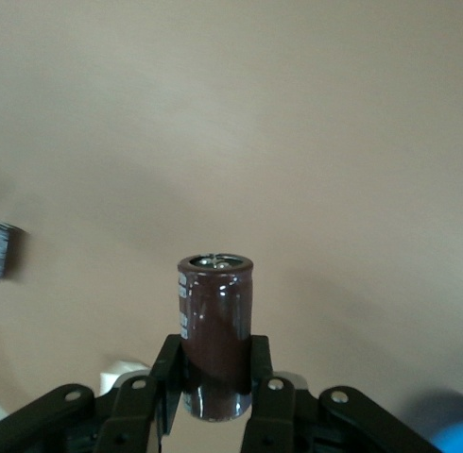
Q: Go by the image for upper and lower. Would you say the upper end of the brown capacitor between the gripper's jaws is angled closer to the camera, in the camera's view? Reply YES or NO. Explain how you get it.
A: Ends: upper column 212, row 254; lower column 220, row 420
Axis, lower to upper (right, down, forward): [-0.04, -0.99, -0.14]
Result: YES
